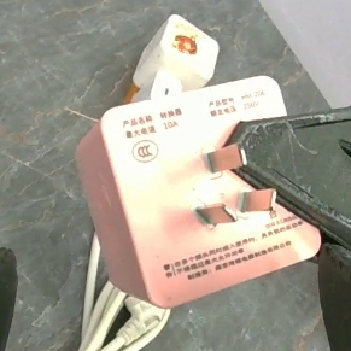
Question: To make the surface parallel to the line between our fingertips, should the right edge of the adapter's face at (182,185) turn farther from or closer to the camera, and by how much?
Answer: Turn it 15 deg closer to the camera.

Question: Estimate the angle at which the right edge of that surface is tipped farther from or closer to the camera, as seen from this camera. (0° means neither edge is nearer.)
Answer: 17 deg farther from the camera.

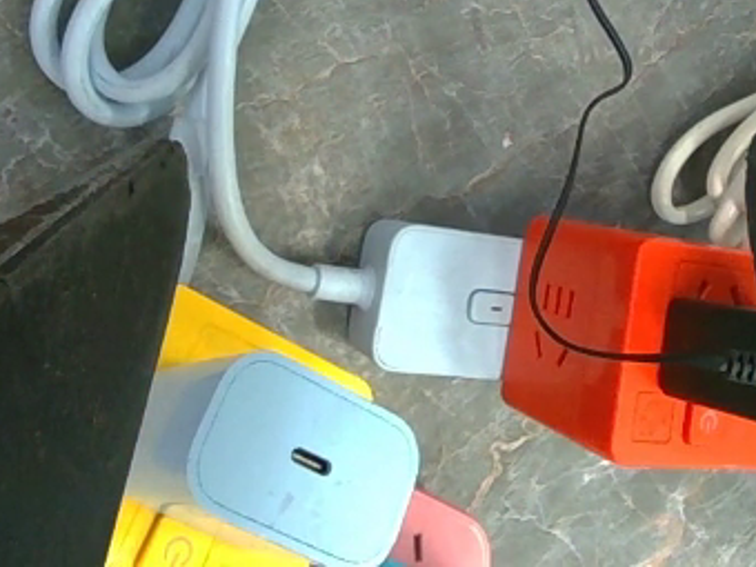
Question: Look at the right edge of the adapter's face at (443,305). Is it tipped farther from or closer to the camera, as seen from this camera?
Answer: Farther from the camera.

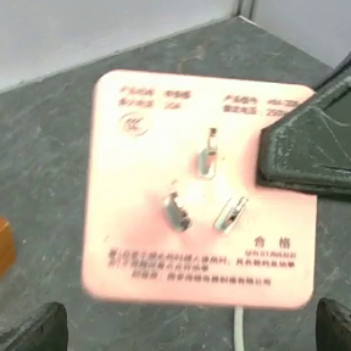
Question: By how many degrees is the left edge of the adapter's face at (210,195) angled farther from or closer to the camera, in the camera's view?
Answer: 5 deg closer to the camera.

